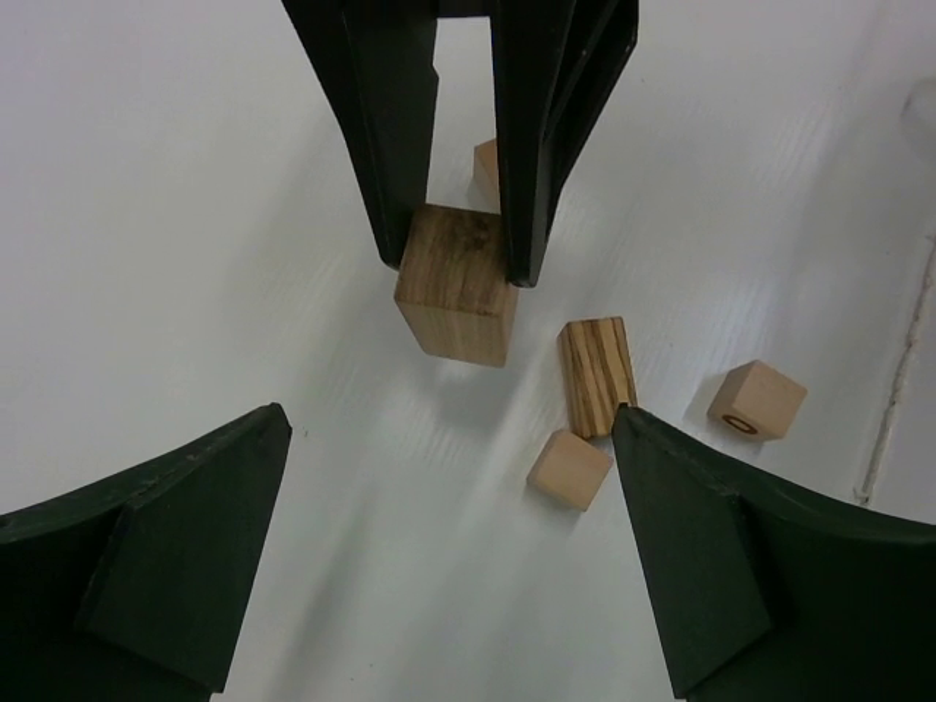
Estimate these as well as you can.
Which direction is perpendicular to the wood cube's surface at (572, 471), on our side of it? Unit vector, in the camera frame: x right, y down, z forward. [0.01, -0.24, -0.97]
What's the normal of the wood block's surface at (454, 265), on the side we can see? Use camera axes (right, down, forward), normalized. [-0.08, -0.23, -0.97]
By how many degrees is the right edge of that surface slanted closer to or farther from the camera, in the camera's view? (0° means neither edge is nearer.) 6 degrees closer
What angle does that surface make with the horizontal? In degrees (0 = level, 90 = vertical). 5 degrees
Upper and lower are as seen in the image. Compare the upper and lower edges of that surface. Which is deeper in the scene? upper
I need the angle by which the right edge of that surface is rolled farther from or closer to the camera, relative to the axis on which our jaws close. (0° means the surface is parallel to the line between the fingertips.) 4 degrees closer
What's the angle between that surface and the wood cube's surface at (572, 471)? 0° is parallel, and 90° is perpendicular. 5 degrees
